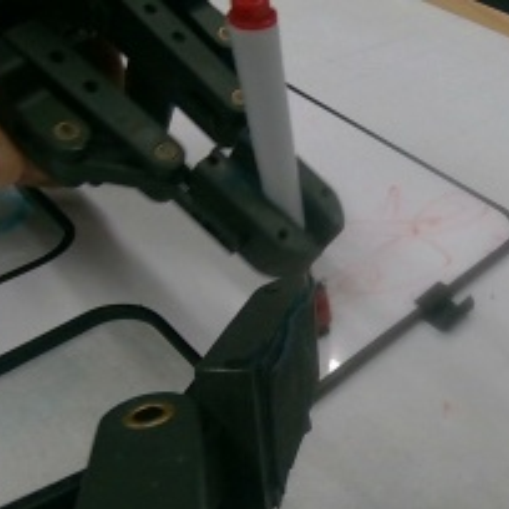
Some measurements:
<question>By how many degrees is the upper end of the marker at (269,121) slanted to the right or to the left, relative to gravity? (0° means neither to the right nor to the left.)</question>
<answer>5 degrees left</answer>
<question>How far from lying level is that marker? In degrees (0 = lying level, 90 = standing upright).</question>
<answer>83 degrees</answer>
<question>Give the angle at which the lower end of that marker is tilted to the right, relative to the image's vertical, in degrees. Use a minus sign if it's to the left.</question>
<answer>10</answer>
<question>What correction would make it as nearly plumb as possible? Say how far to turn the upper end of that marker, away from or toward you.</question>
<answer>turn it 5 degrees away from me</answer>
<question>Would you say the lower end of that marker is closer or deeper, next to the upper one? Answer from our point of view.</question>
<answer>deeper</answer>
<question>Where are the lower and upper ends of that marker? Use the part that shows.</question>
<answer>(289,228) and (247,0)</answer>
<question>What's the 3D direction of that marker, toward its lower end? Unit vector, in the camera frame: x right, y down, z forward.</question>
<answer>(0.17, 0.67, 0.72)</answer>
